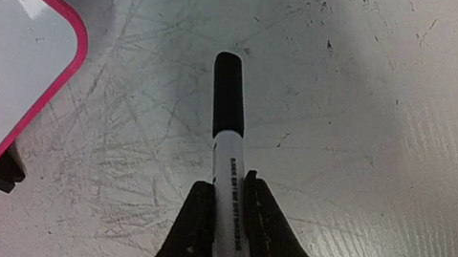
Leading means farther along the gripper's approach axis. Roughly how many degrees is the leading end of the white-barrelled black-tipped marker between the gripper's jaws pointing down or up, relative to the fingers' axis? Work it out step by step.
Ends: upper <229, 52>; lower <230, 256>
Axis, lower to upper (right, down, forward): x=0.00, y=-0.73, z=0.68
Fingers: x=-0.01, y=-0.69, z=0.72
Result: 3° up.
